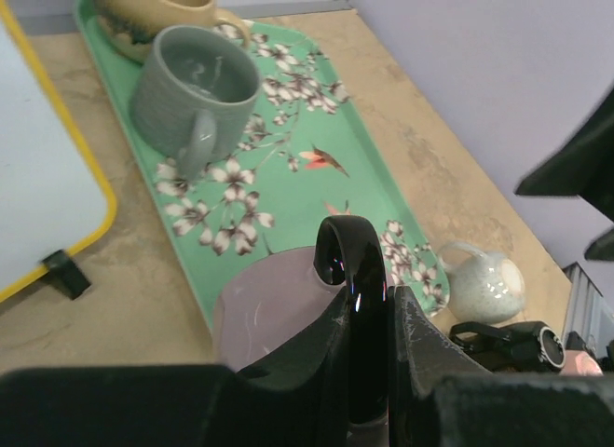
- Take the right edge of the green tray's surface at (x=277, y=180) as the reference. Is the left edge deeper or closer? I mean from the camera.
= Closer.
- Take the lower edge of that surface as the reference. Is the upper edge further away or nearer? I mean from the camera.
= Further away.
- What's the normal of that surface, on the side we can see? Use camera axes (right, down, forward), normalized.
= [0.47, -0.45, -0.75]
